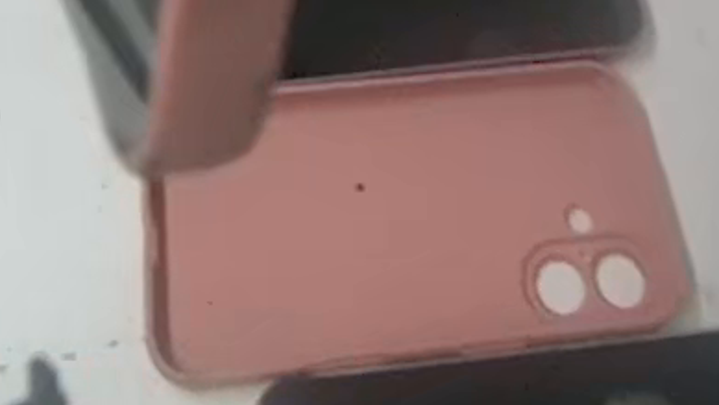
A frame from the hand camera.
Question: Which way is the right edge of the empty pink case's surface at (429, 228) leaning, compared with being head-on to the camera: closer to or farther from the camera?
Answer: Farther.

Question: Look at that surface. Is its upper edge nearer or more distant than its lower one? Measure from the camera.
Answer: More distant.

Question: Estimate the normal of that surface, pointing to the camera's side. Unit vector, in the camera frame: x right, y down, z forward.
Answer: x=0.10, y=-0.33, z=-0.94

